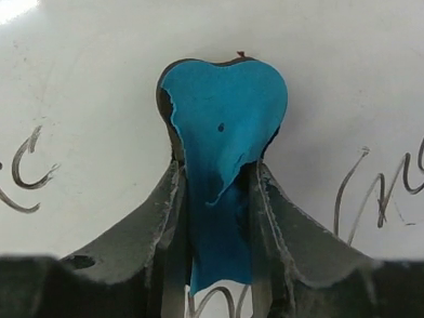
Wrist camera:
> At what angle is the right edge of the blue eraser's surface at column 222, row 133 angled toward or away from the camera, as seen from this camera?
8° away
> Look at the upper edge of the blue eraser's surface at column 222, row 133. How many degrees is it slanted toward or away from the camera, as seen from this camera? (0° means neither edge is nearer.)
0°
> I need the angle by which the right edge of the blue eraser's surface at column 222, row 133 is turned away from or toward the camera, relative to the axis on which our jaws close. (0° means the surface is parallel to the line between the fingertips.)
8° away
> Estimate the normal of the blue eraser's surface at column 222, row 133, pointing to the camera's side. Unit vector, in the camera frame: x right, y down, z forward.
[0.11, 0.05, -0.99]
